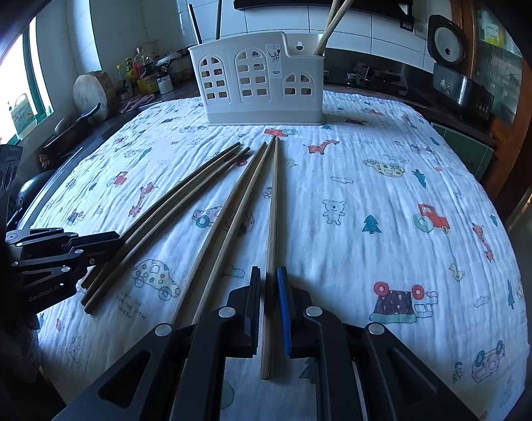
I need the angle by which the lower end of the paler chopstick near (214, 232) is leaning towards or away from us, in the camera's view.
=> 39° towards.
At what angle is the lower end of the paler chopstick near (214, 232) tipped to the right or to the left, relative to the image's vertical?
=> 27° left.
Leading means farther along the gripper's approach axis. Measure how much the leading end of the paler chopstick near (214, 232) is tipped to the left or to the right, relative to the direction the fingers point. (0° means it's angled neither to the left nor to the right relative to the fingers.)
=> 19° right.
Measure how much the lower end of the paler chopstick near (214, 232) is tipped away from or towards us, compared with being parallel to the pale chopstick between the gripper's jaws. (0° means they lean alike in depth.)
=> 3° away.
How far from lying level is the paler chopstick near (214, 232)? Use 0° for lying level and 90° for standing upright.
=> 0°.
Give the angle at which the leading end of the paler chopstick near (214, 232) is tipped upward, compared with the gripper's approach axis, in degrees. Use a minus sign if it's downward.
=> 36
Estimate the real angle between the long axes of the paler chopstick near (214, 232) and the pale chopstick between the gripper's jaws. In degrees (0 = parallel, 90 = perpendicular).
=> 12°.
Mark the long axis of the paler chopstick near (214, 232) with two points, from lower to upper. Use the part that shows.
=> (171, 324) and (264, 142)
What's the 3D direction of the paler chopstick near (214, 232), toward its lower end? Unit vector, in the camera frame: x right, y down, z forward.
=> (-0.26, 0.71, -0.65)
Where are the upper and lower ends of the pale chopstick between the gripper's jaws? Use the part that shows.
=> (276, 138) and (264, 379)
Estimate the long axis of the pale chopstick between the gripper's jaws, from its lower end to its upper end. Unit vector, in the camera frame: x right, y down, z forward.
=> (0.06, -0.75, 0.66)
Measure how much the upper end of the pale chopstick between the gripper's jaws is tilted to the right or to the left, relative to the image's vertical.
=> 3° right.
